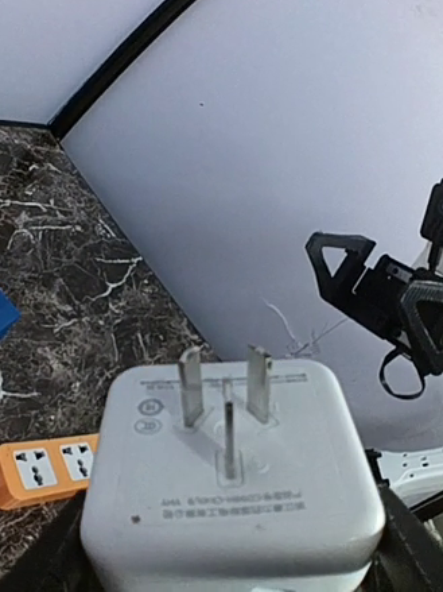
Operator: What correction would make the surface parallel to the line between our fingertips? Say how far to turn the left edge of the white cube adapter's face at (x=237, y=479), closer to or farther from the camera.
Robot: Turn it farther from the camera by 1°
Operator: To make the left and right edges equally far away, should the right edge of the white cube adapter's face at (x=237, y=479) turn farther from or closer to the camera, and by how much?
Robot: Turn it closer to the camera by 1°
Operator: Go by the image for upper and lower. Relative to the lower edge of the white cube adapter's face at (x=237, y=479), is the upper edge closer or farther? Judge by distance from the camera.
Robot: Farther
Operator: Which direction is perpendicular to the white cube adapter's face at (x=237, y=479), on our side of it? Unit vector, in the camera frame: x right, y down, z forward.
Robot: x=-0.01, y=-0.84, z=-0.54
